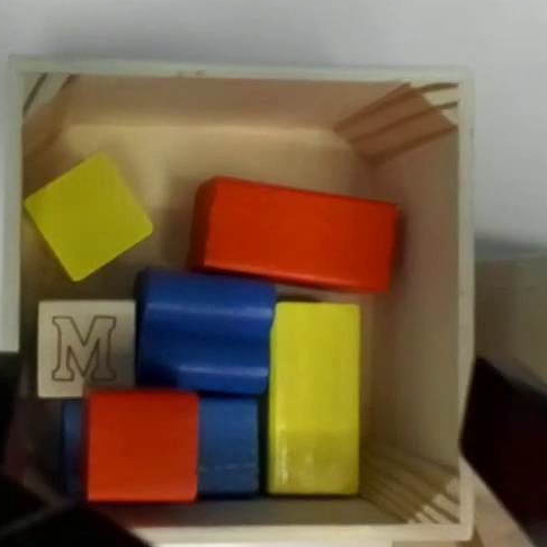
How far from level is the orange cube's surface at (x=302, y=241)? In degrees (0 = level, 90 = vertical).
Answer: 3°
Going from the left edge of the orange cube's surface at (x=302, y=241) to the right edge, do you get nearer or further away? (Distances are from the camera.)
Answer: further away
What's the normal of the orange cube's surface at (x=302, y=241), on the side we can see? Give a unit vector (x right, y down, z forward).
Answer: [0.27, -0.01, -0.96]
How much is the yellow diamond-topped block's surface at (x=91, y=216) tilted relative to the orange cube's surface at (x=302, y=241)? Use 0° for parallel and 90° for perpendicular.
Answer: 3°
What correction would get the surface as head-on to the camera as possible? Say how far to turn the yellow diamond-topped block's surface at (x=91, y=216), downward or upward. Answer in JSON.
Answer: {"turn": "down", "degrees": 5}
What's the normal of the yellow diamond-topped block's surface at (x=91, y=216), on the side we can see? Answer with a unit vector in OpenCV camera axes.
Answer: [0.22, -0.02, -0.98]
